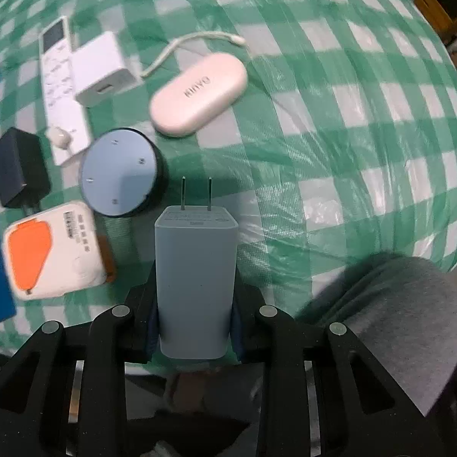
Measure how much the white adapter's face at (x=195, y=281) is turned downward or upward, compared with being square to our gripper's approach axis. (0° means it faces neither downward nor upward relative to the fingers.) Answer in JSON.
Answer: {"direction": "up", "degrees": 9}
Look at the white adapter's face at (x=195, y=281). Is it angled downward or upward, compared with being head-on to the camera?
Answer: Down.
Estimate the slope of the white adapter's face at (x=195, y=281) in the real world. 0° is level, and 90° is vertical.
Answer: 8 deg.
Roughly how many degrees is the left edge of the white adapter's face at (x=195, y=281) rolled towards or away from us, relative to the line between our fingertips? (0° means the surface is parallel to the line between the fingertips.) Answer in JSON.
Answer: {"direction": "away", "degrees": 1}
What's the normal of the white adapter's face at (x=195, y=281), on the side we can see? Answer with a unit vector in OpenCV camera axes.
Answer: (0.14, 0.18, -0.97)
